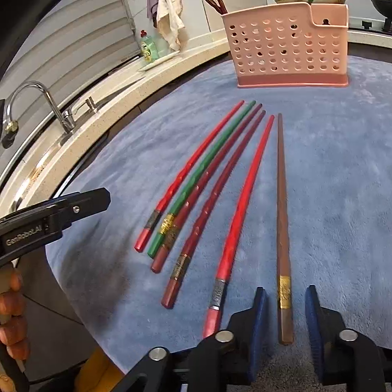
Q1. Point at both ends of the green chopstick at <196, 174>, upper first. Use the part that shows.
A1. <255, 100> and <149, 256>

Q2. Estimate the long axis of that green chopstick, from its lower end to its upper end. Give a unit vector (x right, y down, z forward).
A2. x=0.45, y=-0.75, z=0.49

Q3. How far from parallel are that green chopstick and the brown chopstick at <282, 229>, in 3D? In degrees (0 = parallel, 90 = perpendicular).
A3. 16°

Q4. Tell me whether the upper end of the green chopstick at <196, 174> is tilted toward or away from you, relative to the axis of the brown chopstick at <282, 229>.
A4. toward me

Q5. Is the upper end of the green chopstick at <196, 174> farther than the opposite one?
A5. yes

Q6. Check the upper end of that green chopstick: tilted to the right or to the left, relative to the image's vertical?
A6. to the right

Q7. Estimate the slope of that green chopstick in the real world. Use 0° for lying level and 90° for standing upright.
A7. 1°

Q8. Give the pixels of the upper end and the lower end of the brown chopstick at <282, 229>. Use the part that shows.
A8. <280, 113> and <285, 344>

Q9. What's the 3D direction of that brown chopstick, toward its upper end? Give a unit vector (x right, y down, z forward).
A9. x=0.21, y=-0.74, z=0.64

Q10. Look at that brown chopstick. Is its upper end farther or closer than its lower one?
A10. farther

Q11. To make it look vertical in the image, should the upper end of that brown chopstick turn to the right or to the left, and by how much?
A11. turn it to the right by 1°

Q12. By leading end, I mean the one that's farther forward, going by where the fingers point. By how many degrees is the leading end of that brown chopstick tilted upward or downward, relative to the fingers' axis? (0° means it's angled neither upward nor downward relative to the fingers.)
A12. upward by 44°

